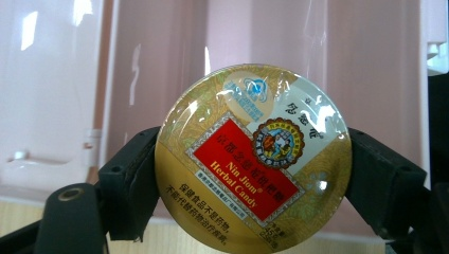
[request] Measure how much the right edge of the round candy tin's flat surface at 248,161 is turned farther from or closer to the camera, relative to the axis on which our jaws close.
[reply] 1 degree farther
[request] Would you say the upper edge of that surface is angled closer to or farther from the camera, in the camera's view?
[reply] closer
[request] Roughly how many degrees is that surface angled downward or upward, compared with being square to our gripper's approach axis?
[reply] 13 degrees up
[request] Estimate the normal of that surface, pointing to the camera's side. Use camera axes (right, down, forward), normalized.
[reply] [0.01, 0.10, -0.99]
